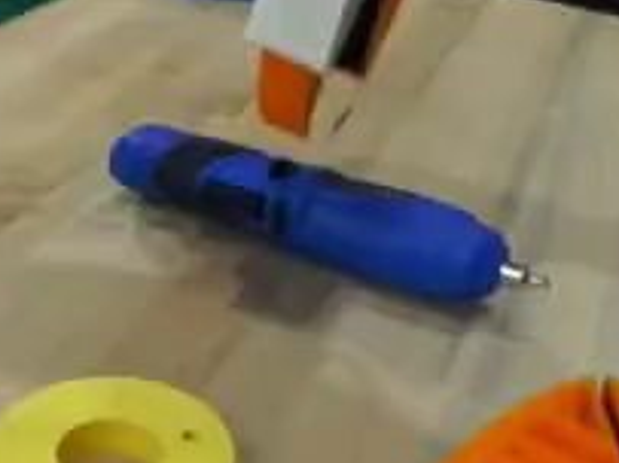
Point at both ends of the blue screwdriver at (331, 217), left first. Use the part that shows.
(113, 145) and (544, 288)
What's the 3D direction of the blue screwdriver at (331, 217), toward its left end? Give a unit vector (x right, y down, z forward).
(-0.88, -0.30, 0.37)
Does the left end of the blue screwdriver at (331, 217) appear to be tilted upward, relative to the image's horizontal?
yes
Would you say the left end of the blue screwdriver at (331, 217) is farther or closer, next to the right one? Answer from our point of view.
farther
